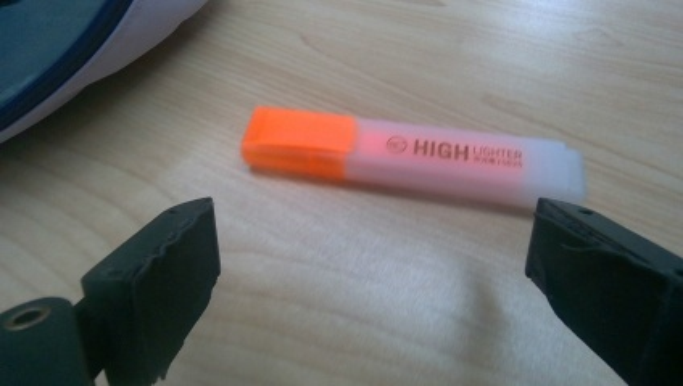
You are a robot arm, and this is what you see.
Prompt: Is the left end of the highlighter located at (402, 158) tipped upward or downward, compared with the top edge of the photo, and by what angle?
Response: 8° up

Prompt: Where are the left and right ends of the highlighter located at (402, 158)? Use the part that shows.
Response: (242, 136) and (585, 184)

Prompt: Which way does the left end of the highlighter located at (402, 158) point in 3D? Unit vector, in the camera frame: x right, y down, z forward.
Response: x=-0.98, y=-0.15, z=0.15

